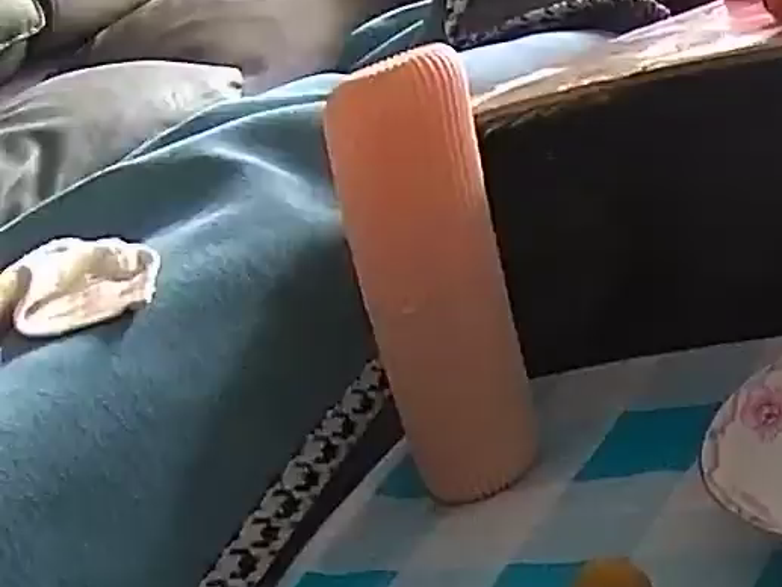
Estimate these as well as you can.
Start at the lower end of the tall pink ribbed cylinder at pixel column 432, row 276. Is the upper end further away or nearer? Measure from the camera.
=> Nearer.
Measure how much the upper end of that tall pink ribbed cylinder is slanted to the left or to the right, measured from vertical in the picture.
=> 13° left.
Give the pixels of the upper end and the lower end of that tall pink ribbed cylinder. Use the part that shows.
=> column 392, row 57 and column 491, row 493
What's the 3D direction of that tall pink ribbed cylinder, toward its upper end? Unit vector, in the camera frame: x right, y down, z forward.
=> [-0.31, -0.92, -0.25]
